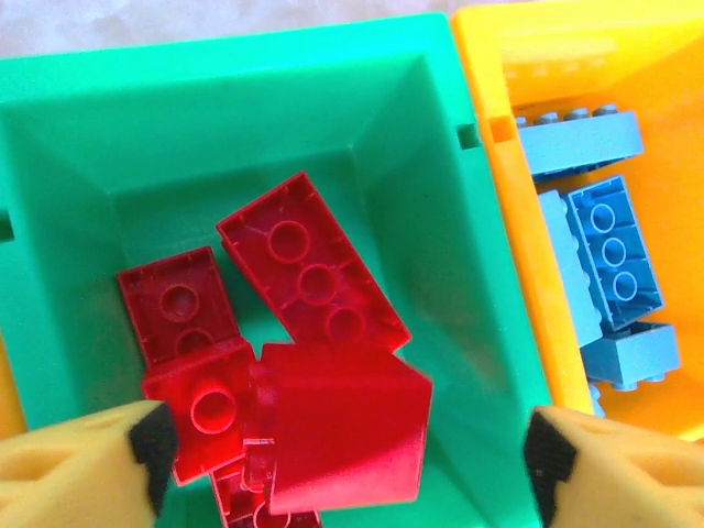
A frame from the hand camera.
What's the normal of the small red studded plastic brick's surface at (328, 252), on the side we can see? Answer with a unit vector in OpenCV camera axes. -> x=0.29, y=-0.10, z=-0.95
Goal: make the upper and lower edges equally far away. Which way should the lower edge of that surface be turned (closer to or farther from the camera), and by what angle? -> Turn it 8 degrees farther from the camera
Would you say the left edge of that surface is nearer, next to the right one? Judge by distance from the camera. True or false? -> True
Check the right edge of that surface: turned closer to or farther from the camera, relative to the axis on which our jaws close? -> Farther
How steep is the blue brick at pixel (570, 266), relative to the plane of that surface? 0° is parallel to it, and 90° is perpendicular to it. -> 1 degree
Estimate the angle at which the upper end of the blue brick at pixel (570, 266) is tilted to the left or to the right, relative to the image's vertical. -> 17 degrees left
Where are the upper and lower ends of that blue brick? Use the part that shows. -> (548, 192) and (593, 344)
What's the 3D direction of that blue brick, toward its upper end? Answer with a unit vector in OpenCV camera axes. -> x=-0.30, y=-0.96, z=-0.01
